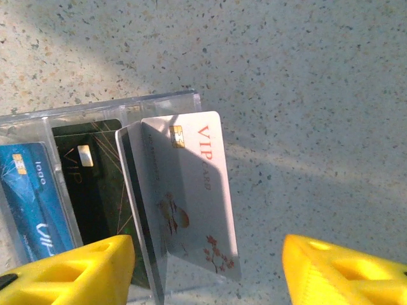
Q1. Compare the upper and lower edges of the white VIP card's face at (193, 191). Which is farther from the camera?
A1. Lower.

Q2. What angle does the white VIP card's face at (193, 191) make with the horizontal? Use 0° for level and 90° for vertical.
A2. 51 degrees.

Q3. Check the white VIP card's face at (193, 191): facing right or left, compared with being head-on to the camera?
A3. Left.

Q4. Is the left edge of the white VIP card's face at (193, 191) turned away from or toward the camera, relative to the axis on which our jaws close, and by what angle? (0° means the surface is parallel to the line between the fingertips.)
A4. 33 degrees away.

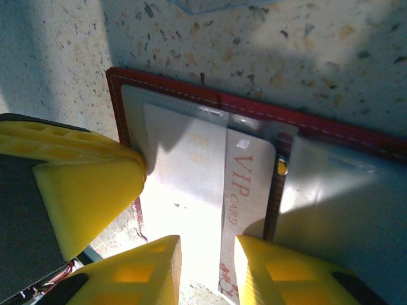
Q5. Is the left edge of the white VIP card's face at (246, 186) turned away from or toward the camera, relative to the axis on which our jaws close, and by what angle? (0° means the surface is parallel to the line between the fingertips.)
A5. 38 degrees away.

